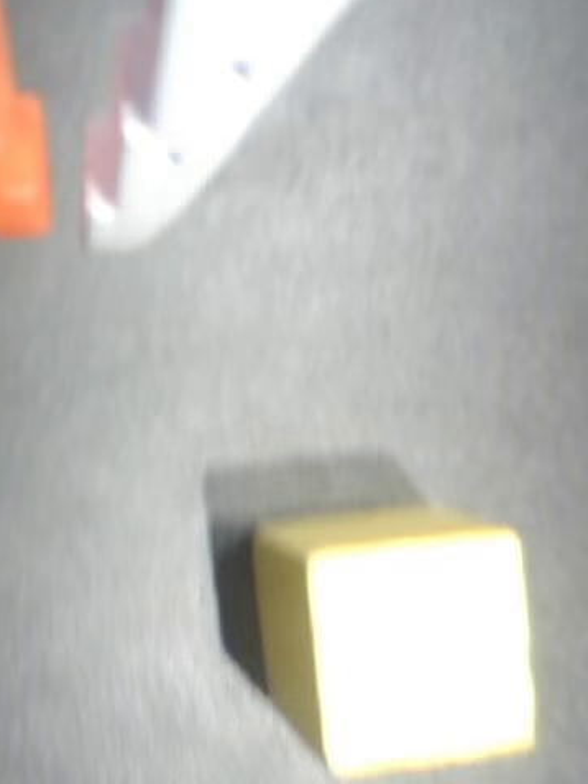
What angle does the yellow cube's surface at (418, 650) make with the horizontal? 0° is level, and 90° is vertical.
1°.

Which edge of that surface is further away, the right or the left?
Right.

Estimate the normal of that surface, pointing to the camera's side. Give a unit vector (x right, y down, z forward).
(0.26, -0.01, -0.97)

